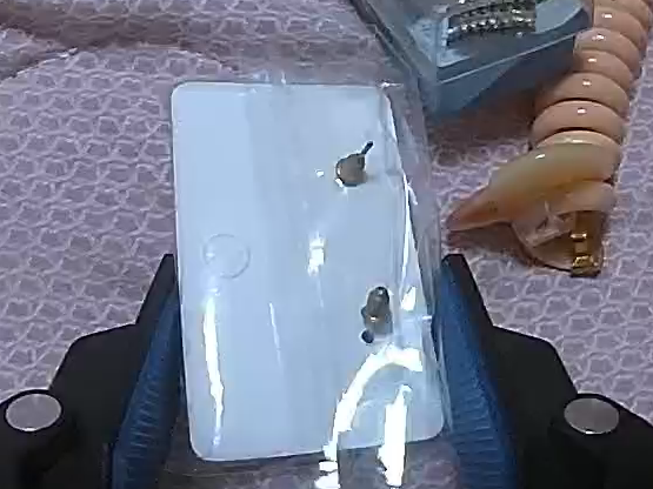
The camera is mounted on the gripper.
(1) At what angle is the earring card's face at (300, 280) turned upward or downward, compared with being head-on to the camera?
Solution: 11° up
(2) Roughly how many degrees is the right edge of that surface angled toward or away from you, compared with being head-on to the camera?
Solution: 4° away
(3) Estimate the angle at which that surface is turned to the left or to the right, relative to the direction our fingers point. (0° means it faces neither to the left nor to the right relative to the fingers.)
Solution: 4° right
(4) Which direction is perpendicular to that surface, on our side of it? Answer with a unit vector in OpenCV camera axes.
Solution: (0.10, -0.23, -0.97)
